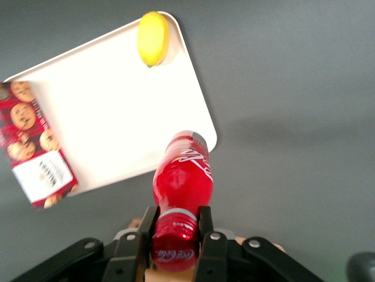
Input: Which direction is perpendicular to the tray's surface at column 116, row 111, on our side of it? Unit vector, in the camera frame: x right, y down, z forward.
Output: (-0.12, 0.28, -0.95)
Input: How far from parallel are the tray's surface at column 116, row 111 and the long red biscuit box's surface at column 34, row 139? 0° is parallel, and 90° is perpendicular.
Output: 81 degrees.
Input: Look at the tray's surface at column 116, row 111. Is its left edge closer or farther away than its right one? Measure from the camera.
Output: Farther away.
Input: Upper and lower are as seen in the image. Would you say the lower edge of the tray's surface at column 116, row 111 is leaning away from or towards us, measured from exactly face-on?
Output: Away.
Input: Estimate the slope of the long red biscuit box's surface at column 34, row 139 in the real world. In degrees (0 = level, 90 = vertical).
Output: 81 degrees.
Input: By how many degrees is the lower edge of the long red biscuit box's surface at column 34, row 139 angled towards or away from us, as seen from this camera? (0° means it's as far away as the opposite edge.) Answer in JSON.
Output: {"direction": "towards", "degrees": 18}
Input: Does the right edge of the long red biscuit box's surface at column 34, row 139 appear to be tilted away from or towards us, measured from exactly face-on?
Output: Away.
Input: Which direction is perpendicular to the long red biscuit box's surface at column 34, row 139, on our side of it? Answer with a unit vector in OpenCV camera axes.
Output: (0.90, -0.26, -0.35)
